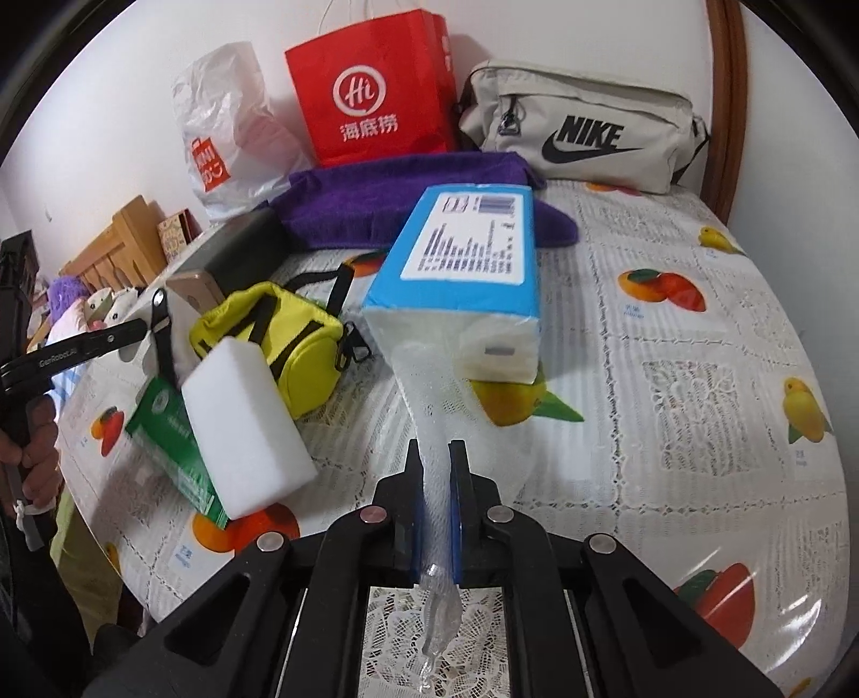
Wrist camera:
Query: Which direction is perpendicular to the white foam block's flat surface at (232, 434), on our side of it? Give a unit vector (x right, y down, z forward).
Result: x=-0.11, y=-0.23, z=-0.97
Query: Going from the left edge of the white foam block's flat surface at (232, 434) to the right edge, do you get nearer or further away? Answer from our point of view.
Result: Nearer.
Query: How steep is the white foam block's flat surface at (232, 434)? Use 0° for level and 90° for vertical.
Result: 30°.
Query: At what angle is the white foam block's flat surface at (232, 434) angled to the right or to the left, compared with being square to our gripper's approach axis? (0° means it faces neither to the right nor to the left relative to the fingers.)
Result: 6° left.
